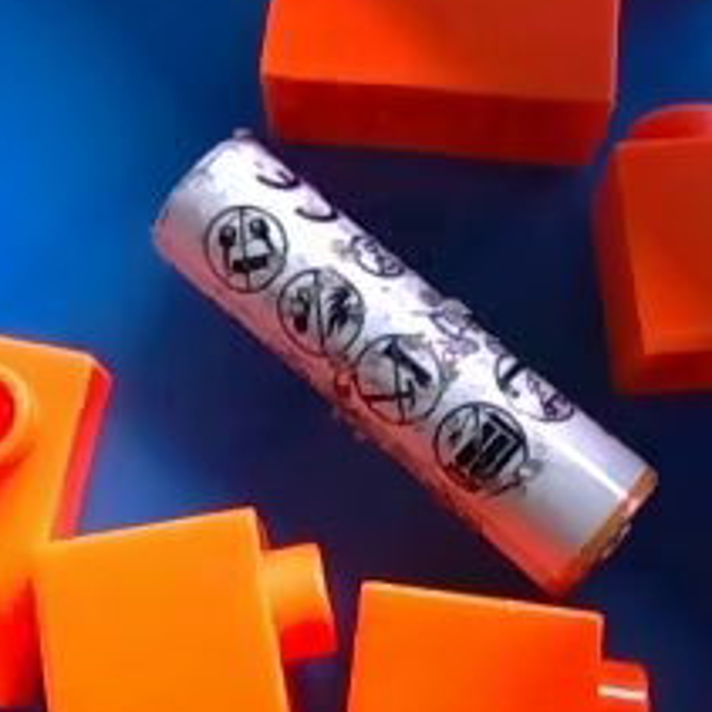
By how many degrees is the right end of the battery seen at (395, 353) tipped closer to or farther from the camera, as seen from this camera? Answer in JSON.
{"direction": "closer", "degrees": 8}
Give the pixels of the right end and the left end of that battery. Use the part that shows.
(615, 543) and (187, 174)
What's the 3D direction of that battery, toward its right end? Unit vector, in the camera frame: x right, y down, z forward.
x=0.74, y=0.65, z=-0.15
